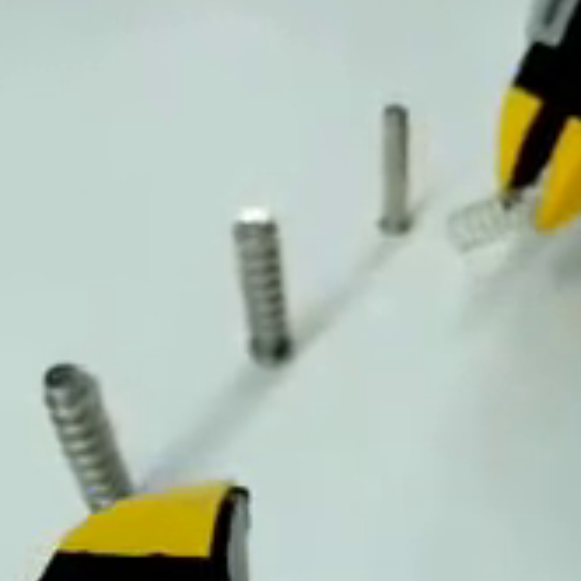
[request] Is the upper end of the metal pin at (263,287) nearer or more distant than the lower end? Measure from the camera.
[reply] Nearer
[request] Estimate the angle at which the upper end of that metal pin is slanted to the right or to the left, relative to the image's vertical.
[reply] 7 degrees left
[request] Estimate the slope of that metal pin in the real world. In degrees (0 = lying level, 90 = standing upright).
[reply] 90 degrees
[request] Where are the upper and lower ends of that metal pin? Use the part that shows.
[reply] (254,210) and (273,362)
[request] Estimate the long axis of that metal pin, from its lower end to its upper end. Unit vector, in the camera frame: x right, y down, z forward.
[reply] (-0.07, -0.79, -0.61)
